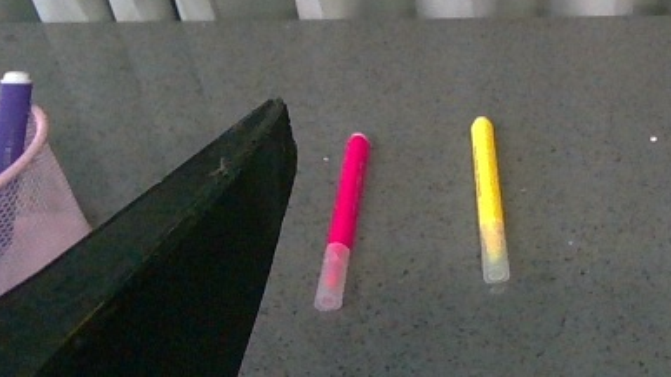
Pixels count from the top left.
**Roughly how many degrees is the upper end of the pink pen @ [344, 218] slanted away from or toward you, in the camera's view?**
away by 40 degrees

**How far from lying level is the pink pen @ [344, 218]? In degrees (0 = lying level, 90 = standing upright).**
2 degrees

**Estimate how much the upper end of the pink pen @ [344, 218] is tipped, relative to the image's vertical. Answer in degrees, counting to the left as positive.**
-11

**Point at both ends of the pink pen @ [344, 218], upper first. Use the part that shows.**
[361, 133] and [326, 311]

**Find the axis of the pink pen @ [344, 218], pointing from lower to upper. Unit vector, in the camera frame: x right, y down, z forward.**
x=0.14, y=-0.73, z=0.66

